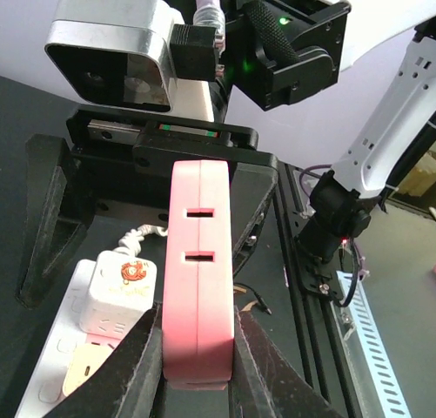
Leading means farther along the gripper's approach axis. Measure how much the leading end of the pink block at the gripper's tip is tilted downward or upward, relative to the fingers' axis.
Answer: 33° upward
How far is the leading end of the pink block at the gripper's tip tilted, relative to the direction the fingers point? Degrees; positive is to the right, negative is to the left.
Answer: 0
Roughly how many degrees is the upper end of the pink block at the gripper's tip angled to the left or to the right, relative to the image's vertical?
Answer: 0°
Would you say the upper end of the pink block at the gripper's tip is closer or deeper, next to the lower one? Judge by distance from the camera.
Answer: deeper
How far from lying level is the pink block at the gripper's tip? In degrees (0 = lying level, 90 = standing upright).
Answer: 19°
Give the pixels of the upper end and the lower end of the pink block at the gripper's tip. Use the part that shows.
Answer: 199,160 and 198,389
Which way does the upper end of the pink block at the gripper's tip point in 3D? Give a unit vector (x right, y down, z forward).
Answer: x=-0.03, y=-0.85, z=0.53
